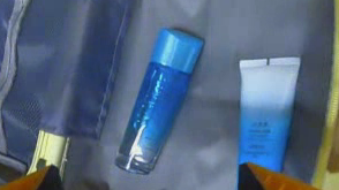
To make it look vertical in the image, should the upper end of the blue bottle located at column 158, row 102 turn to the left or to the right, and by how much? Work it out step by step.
Ends: upper column 183, row 30; lower column 132, row 173
Result: turn it left by 20 degrees

